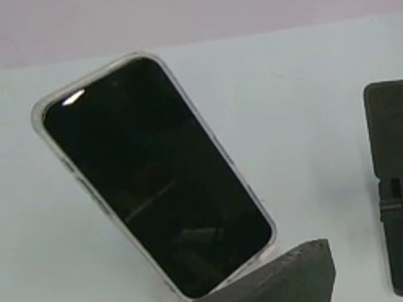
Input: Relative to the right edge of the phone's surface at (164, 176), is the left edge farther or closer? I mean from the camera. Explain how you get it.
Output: Normal (right, down, forward): [0.33, 0.07, -0.94]
Result: closer
